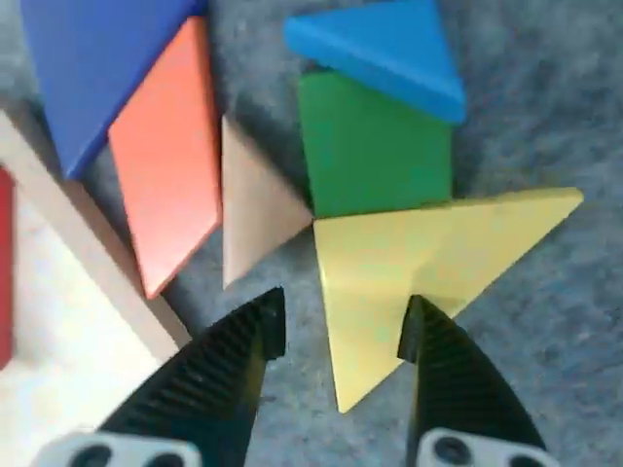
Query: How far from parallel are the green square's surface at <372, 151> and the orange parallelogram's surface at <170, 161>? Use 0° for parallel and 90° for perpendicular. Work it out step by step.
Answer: Normal (right, down, forward): x=-0.05, y=0.41, z=-0.91
Other normal: x=-0.09, y=0.39, z=-0.92
Result: 2°
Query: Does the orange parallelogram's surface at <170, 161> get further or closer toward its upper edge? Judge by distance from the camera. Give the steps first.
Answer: Normal (right, down, forward): x=-0.09, y=0.39, z=-0.92
Result: Closer
